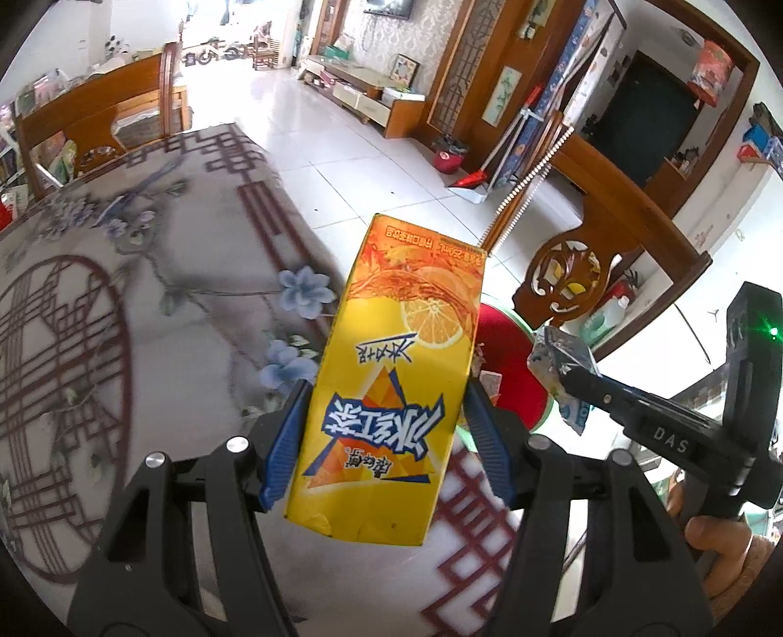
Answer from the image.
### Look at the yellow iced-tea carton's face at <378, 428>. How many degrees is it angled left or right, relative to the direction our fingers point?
right by 11 degrees

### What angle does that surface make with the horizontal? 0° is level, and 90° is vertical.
14 degrees

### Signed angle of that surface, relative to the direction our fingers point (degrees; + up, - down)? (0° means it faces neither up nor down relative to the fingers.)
37

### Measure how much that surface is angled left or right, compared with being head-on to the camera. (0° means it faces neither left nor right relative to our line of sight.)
right by 7 degrees

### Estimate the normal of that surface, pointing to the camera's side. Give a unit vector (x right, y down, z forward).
x=0.17, y=-0.33, z=-0.93

